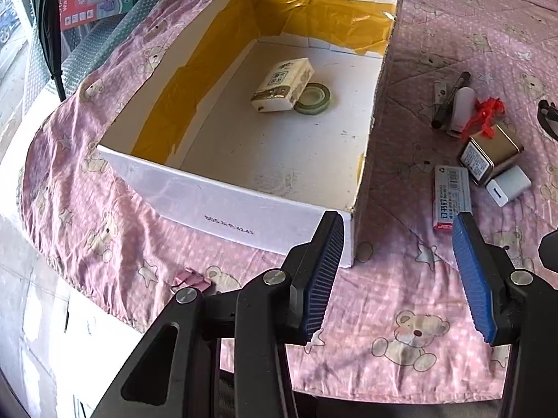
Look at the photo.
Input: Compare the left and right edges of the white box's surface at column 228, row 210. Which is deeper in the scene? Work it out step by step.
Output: Normal (right, down, forward): [-0.30, 0.88, -0.36]
Result: the left edge
